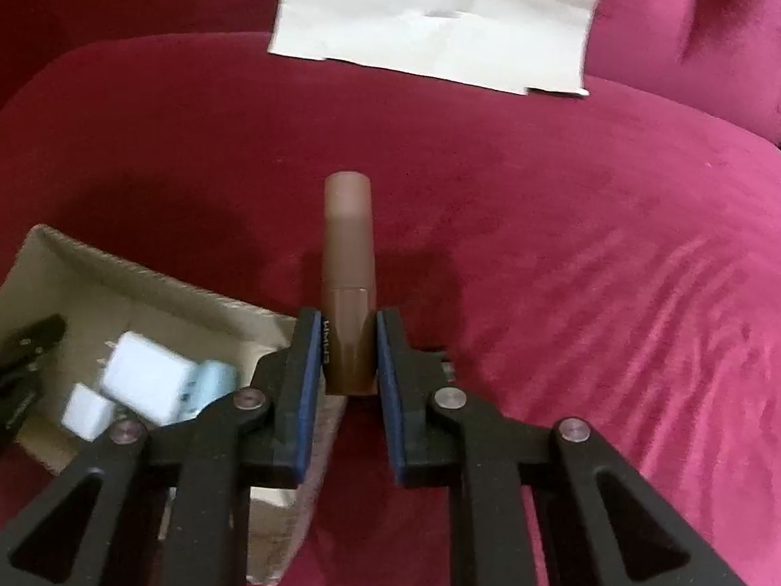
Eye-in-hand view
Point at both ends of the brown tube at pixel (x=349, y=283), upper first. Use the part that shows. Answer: (x=348, y=171) and (x=350, y=395)
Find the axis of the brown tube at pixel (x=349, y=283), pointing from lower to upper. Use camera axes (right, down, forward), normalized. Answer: [-0.04, -0.98, 0.21]
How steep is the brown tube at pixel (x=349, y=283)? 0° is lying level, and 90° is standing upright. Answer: 8°
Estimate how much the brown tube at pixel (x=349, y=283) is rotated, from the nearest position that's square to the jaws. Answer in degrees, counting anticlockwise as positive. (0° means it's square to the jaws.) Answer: 1
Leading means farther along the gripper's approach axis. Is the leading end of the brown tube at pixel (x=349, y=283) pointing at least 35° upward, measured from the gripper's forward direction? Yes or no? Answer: Yes
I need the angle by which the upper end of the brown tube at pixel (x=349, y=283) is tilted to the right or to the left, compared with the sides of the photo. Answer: 0°
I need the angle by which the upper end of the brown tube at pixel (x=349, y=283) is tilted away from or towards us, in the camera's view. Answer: Away by 15°
